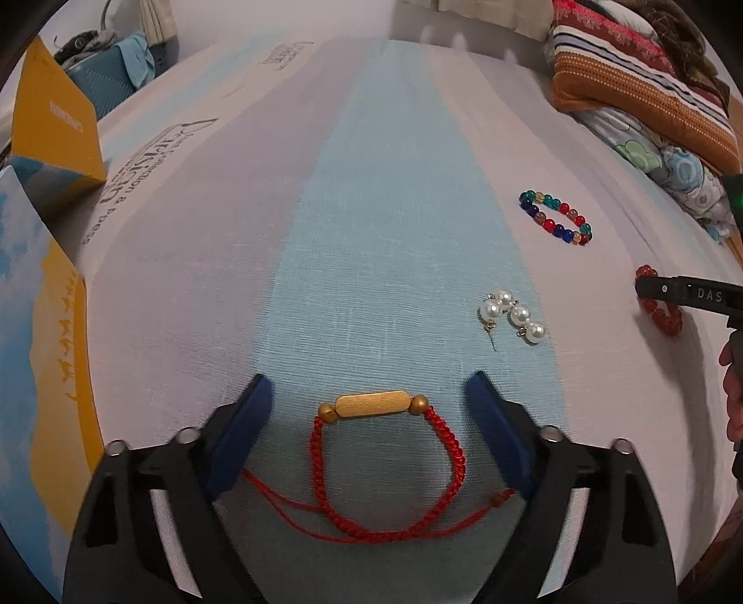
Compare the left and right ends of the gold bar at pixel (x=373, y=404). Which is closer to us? The left end
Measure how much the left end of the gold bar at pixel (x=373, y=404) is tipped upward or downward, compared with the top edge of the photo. Downward by 7°
